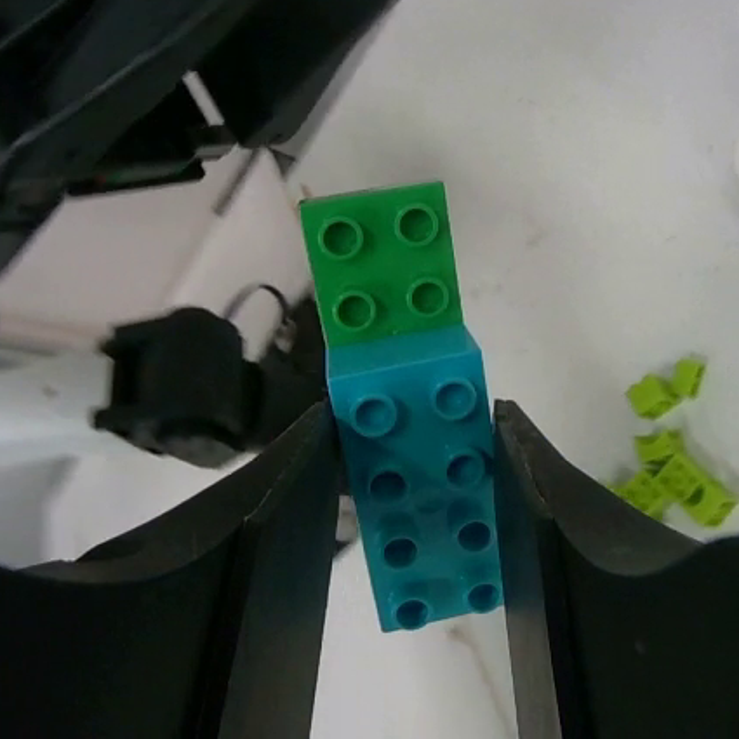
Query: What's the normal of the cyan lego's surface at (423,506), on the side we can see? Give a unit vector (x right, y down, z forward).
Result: (0.05, 0.36, -0.93)
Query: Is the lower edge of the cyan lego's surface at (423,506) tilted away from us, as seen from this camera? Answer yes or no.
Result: Yes
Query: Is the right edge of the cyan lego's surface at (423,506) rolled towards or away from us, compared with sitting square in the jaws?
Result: Away
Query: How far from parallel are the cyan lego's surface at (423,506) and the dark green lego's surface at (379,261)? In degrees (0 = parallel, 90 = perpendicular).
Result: 7°
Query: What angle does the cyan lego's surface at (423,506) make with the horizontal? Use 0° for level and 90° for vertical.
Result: 63°
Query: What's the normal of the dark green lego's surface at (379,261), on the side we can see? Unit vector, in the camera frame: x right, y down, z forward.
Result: (0.02, 0.25, -0.97)
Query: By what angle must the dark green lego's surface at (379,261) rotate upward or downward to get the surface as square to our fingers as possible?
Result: Turn it 39° down
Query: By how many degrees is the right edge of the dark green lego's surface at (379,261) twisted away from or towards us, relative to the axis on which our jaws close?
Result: 8° away
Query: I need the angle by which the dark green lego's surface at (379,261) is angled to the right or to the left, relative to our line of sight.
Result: 2° right
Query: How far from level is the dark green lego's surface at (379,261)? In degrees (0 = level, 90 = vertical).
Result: 59°
